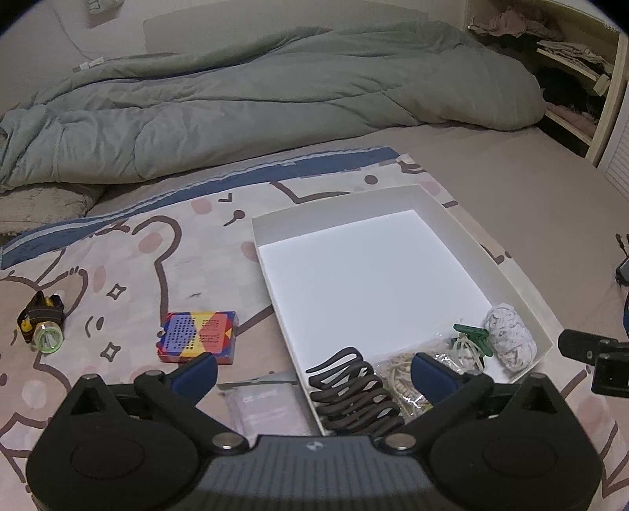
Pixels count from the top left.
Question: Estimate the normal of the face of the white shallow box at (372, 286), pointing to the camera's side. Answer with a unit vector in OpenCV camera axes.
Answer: [-0.02, -0.69, -0.73]

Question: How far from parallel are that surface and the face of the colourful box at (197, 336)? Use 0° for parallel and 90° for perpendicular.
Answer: 1 degree.

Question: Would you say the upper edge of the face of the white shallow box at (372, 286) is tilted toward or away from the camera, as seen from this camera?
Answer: Away from the camera.

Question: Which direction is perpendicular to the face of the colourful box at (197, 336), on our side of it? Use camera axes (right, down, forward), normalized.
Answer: [-0.02, -0.71, -0.71]

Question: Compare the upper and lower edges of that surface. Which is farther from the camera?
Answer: The upper edge.

